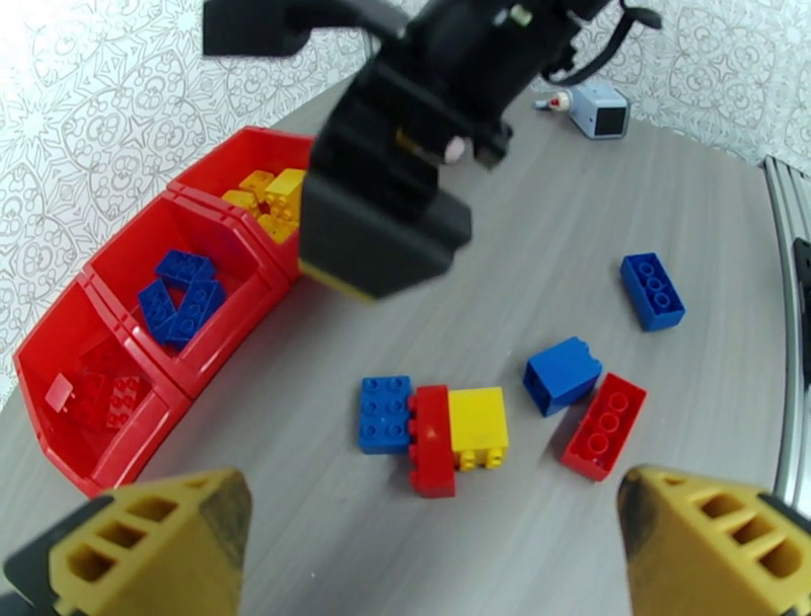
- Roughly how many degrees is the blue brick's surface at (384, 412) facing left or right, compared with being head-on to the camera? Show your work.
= Normal (right, down, forward): (-0.15, -0.60, -0.79)
Result: 12 degrees left
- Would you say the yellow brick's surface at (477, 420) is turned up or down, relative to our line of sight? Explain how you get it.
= Normal (right, down, forward): (-0.13, -0.59, -0.80)
Result: up
